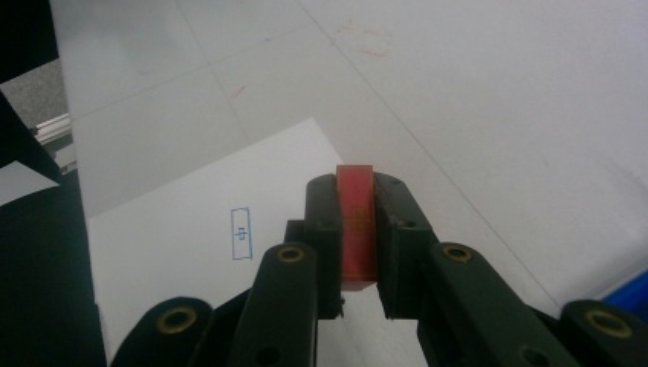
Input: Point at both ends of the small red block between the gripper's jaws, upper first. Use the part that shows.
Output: (356,165) and (360,289)
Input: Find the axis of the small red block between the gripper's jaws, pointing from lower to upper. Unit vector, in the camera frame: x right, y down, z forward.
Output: (0.01, -0.90, 0.44)
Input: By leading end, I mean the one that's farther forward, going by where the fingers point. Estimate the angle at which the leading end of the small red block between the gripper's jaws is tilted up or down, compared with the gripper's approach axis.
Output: up by 46°
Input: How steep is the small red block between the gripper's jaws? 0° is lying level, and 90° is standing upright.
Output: 3°
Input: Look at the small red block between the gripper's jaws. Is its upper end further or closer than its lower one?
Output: further
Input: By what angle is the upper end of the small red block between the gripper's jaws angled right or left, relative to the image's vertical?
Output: left by 2°
